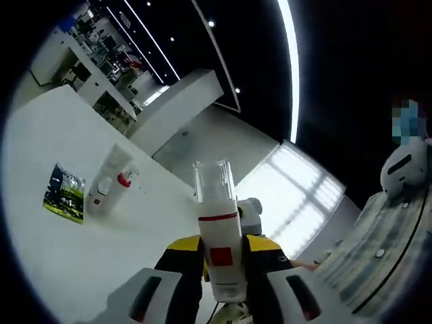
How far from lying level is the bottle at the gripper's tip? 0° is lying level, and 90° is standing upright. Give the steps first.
Ends: upper (212, 160); lower (231, 303)
Axis, lower to upper (right, down, forward): (-0.11, -0.98, 0.13)
Up: (0.72, -0.68, 0.08)
Result: 37°

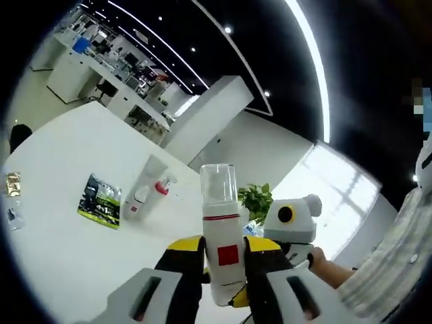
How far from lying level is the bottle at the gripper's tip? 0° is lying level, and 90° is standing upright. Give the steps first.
Ends: upper (219, 164); lower (228, 305)
Axis, lower to upper (right, down, forward): (-0.05, -0.97, 0.22)
Up: (0.69, -0.72, -0.07)
Result: 41°

